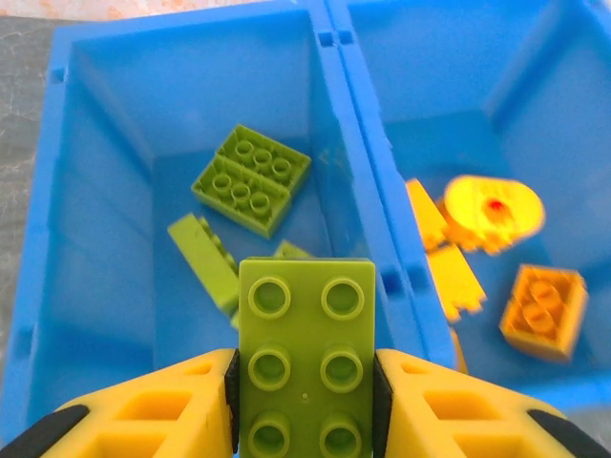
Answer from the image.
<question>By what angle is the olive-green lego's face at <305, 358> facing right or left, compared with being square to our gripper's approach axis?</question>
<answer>0°</answer>
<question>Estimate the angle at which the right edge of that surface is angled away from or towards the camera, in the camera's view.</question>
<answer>towards the camera by 1°</answer>
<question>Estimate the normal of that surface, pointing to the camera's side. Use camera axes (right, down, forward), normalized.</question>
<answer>x=-0.02, y=0.01, z=-1.00</answer>
